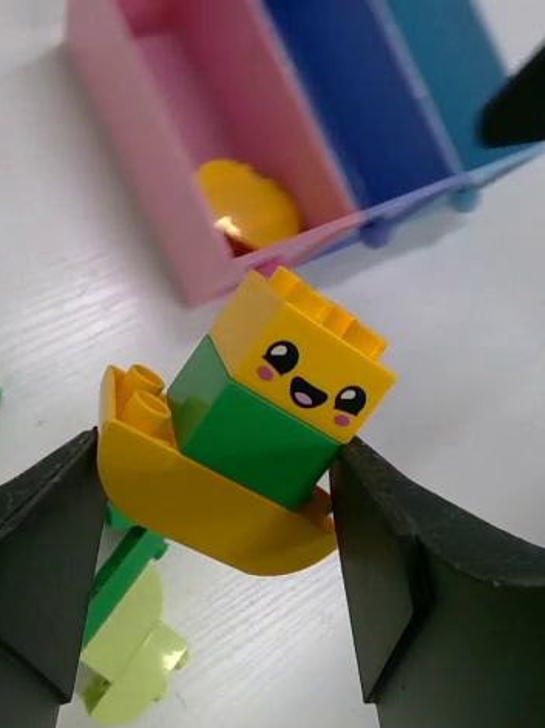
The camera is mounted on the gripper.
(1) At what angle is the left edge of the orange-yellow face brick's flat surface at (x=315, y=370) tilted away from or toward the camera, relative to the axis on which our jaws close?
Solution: 9 deg toward the camera
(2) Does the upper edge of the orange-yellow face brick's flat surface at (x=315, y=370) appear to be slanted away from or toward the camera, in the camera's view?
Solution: Toward the camera
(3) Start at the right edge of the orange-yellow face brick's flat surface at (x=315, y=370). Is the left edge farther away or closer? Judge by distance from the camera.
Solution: Closer
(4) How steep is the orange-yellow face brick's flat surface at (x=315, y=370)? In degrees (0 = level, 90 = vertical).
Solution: 33 deg
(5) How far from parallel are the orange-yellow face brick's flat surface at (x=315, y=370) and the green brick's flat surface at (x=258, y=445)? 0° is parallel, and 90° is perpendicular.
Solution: 2 deg
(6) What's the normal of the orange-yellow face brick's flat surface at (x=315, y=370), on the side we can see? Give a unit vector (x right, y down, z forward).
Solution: (0.21, 0.35, -0.91)
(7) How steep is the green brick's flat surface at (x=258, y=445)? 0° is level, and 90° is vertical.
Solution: 35 deg
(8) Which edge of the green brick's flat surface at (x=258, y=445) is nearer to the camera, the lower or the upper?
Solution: The upper edge
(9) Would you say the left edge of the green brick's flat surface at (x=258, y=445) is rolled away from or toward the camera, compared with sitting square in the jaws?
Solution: Toward the camera
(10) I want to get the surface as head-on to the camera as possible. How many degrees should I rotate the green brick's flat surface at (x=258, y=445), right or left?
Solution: Turn it 12 deg left
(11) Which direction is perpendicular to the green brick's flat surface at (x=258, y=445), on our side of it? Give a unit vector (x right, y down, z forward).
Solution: (0.20, 0.38, -0.90)
